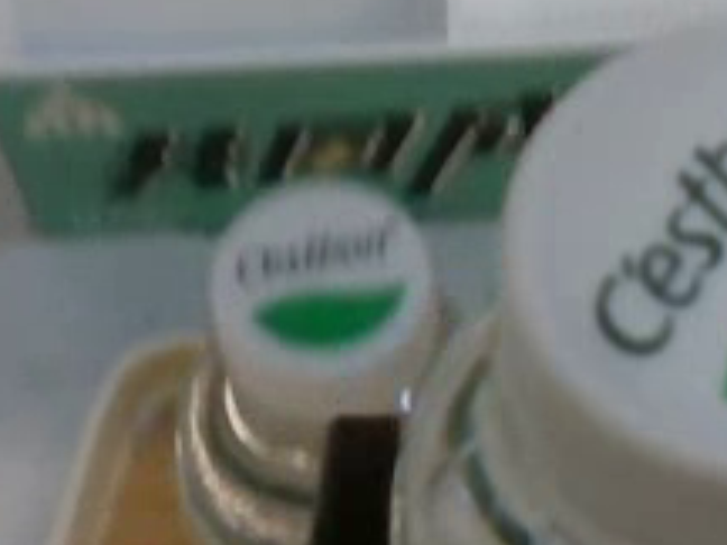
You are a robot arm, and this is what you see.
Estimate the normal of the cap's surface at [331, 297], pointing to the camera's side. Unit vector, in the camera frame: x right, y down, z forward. [-0.07, -0.44, -0.90]
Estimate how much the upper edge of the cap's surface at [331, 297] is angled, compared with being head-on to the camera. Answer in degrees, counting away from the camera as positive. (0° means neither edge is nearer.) 25
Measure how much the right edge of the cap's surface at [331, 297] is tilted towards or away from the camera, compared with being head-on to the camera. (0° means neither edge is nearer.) Towards the camera by 5 degrees
